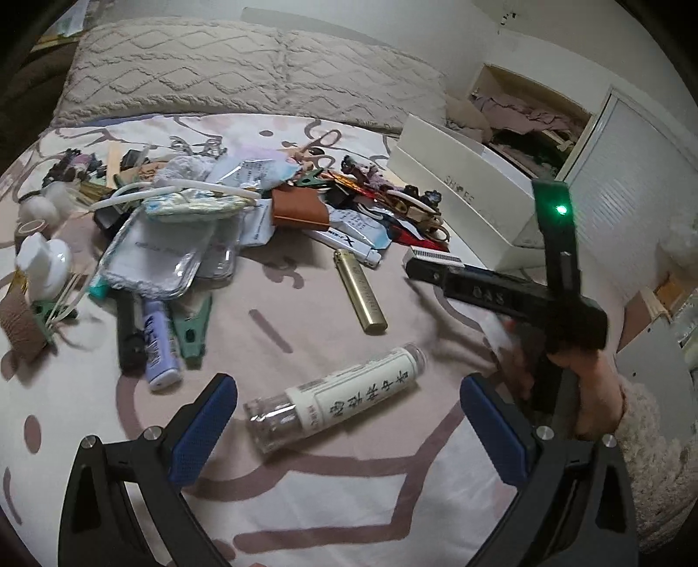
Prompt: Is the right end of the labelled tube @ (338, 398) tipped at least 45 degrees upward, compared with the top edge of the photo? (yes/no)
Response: no

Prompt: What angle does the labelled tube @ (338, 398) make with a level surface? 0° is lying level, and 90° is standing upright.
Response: 0 degrees

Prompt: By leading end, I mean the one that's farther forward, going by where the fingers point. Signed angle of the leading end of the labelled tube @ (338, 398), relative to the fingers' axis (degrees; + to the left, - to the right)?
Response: -55

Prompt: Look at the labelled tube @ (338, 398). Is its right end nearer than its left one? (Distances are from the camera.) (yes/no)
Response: no

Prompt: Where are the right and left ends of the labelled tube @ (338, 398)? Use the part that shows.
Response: (425, 356) and (249, 433)

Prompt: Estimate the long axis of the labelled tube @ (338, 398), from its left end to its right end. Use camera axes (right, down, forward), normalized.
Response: (0.81, -0.16, 0.56)

